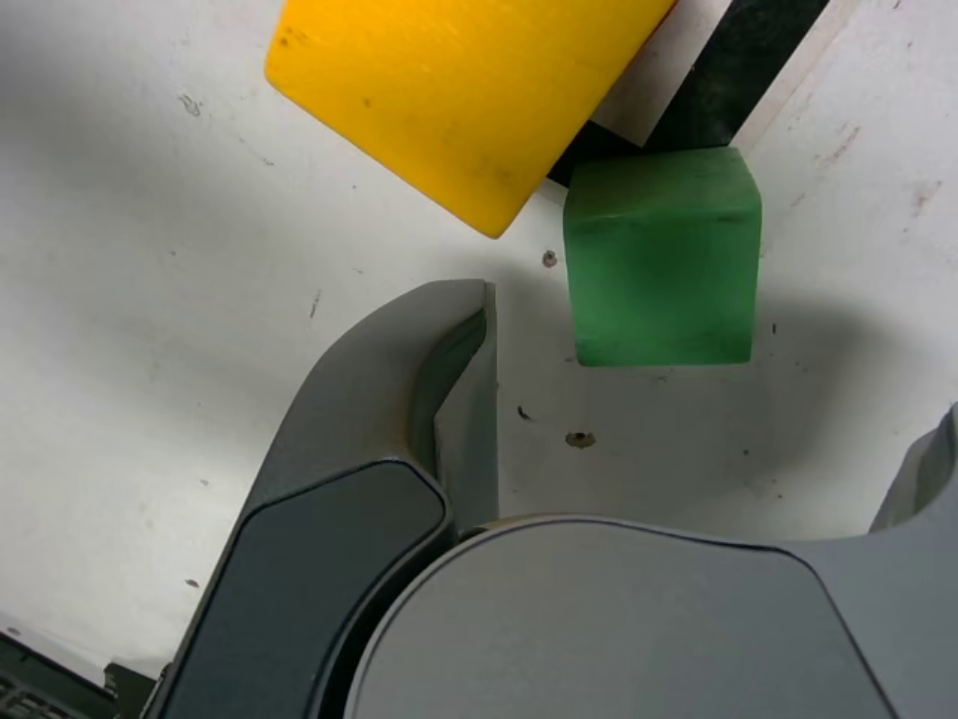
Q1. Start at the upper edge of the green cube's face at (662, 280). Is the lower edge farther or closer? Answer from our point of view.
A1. farther

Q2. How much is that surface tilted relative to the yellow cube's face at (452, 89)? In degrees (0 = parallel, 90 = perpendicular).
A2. 2°

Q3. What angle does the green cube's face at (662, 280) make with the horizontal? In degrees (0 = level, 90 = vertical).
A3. 2°

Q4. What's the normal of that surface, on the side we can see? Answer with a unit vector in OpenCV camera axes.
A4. (-0.24, 0.56, -0.79)

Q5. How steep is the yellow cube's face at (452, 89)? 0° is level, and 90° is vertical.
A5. 1°

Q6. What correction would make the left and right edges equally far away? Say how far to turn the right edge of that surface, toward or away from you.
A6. turn it 15° away from me

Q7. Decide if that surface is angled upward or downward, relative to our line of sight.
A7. down

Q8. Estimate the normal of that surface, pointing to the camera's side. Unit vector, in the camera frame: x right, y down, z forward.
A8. (-0.21, 0.57, -0.80)

